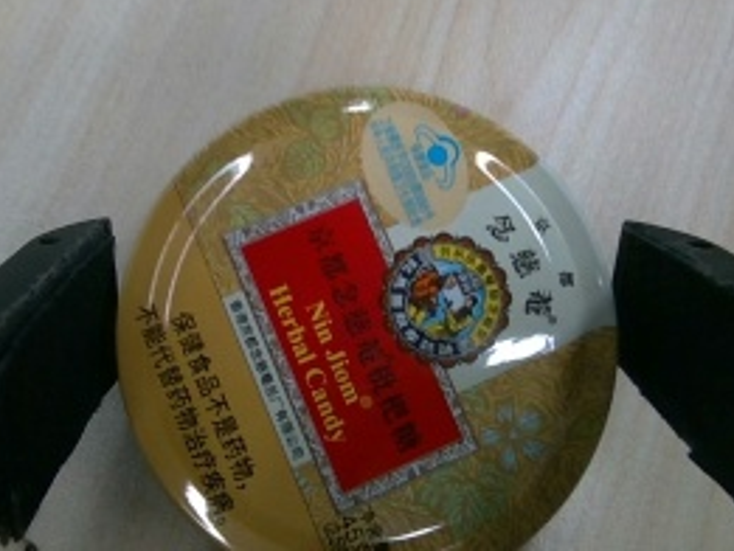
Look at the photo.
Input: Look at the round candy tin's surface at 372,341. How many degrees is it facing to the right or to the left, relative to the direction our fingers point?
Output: To the right by 3 deg.
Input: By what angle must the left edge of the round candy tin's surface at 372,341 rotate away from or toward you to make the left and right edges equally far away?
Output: Turn it away from me by 9 deg.
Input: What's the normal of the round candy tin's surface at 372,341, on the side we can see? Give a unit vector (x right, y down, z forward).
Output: (0.14, -0.02, -0.99)
